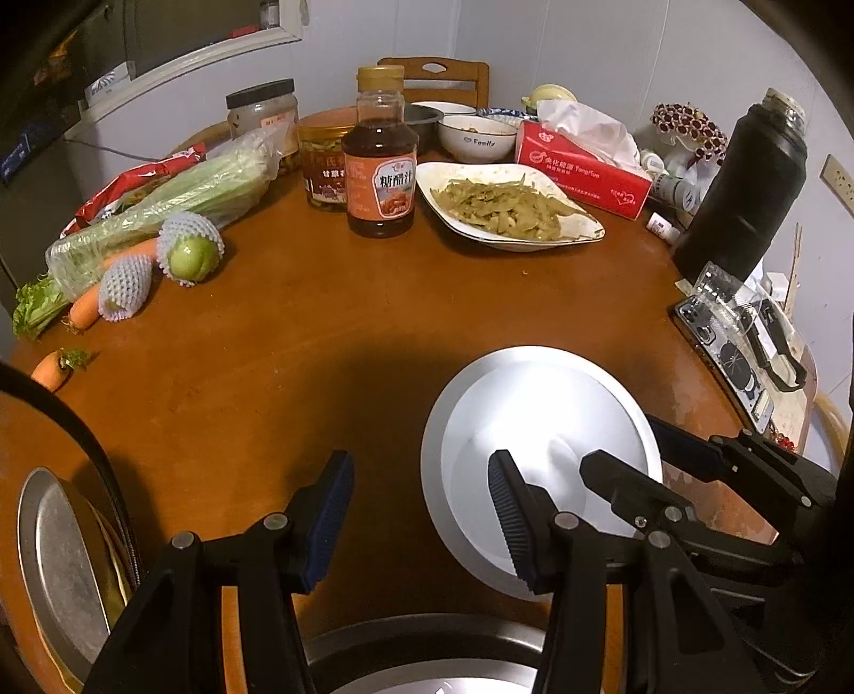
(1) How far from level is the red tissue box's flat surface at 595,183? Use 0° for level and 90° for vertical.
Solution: 86 deg
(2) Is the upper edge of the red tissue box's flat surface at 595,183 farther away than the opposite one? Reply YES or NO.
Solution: NO
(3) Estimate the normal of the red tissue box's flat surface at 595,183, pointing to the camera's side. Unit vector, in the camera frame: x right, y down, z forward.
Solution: (-0.21, 0.82, -0.54)
